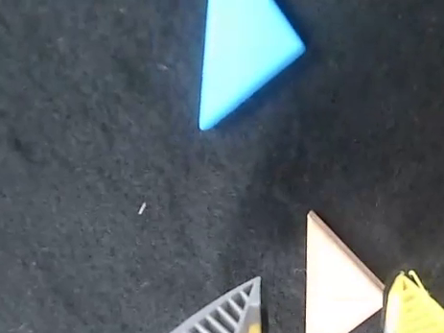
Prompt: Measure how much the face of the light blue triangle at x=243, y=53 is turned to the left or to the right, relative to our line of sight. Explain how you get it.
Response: Normal (right, down, forward): x=-0.21, y=0.25, z=-0.94
Result: 9° to the left

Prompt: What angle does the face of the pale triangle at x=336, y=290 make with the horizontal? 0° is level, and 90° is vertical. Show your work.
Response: Normal (right, down, forward): x=-0.24, y=0.22, z=-0.95
Up: x=-0.21, y=0.22, z=-0.95
Result: 2°

